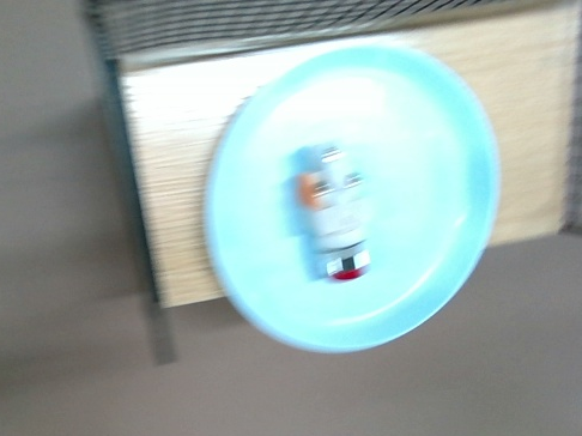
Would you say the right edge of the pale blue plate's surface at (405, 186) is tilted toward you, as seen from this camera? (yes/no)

no

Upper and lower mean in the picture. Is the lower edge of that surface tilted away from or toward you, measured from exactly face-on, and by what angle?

6° away from me

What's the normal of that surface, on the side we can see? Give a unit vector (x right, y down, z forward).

x=0.32, y=0.13, z=-0.94

